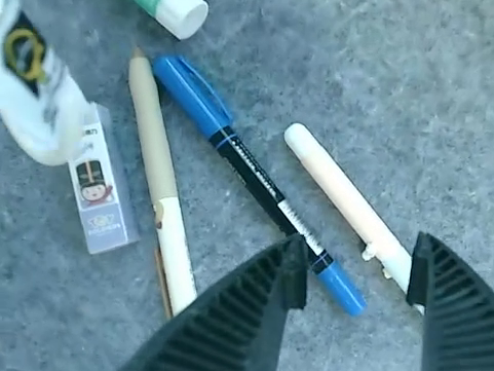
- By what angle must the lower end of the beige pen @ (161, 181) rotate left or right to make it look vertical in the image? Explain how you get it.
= Ends: lower (185, 312); upper (136, 48)
Result: Turn it left by 11 degrees
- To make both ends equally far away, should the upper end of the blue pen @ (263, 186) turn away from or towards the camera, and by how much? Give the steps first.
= Ends: upper (161, 56); lower (360, 312)
Axis, lower to upper (right, down, forward): (-0.60, -0.79, 0.10)
Result: Turn it towards the camera by 5 degrees
